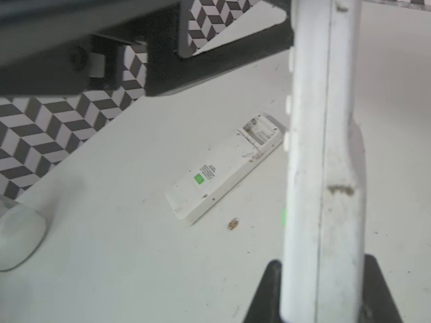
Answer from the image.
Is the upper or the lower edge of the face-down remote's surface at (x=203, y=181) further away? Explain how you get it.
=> Normal (right, down, forward): [-0.42, -0.60, -0.68]
Result: upper
